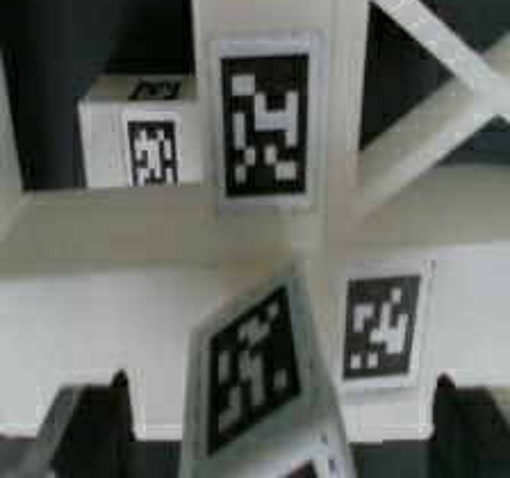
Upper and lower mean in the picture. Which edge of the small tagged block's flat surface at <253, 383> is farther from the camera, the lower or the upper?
Upper
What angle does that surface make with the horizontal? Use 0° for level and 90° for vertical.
86 degrees
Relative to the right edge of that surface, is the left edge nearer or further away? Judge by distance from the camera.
Further away
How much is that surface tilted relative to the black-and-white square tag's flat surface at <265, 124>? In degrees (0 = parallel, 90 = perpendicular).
86 degrees
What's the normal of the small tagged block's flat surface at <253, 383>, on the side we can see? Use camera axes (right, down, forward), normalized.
x=-0.41, y=-0.75, z=-0.52
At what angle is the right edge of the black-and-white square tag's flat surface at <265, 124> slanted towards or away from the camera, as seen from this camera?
4 degrees away
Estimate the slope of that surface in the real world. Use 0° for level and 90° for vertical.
1 degree
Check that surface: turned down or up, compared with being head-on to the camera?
Down
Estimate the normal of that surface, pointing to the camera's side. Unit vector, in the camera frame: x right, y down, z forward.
x=0.04, y=0.49, z=-0.87
